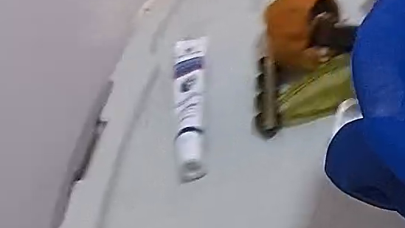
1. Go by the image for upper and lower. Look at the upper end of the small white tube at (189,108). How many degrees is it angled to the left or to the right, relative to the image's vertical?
2 degrees to the left
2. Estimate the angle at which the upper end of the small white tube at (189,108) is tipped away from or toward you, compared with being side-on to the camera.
50 degrees away from me
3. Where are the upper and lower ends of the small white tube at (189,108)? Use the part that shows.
(190,36) and (194,181)
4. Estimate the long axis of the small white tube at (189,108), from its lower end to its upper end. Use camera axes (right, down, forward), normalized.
[-0.05, -0.67, 0.75]
